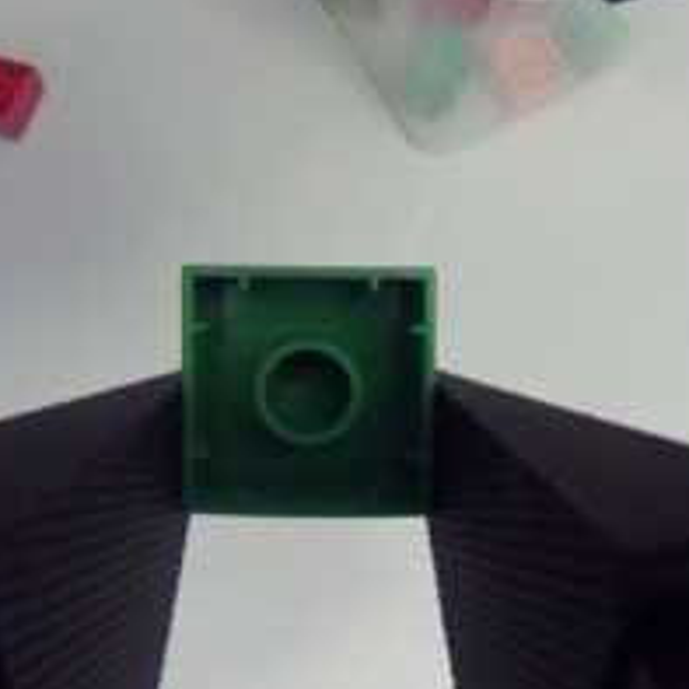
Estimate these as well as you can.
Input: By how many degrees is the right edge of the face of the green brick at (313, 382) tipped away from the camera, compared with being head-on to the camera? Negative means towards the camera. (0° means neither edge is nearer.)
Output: 1
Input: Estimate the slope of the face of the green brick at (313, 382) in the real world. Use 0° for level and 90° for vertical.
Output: 11 deg
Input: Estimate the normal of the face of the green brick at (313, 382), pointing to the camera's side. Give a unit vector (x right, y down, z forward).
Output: [0.05, -0.03, -1.00]
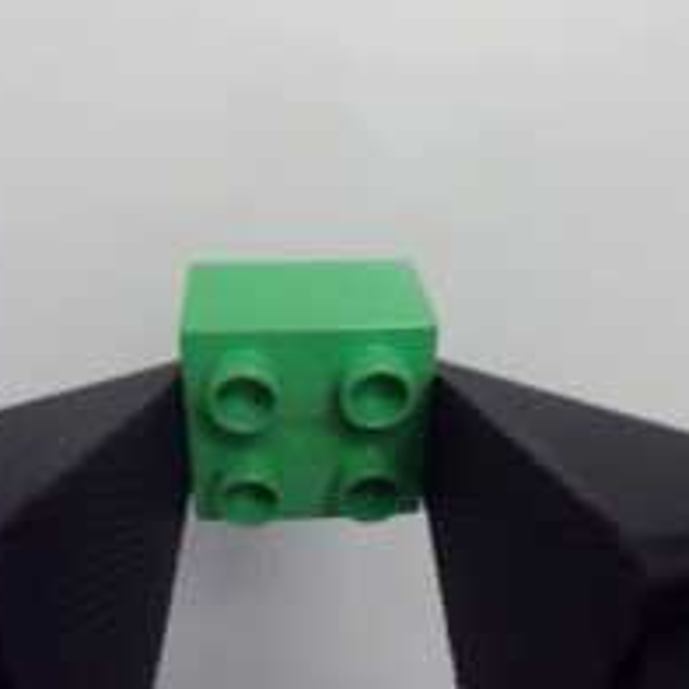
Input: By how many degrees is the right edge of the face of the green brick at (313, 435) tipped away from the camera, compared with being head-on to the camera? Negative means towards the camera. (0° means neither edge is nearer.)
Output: 4
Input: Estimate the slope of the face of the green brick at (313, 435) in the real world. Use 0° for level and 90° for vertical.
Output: 9 deg
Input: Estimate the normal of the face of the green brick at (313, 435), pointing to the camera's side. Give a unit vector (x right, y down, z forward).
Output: [0.09, 0.41, -0.91]
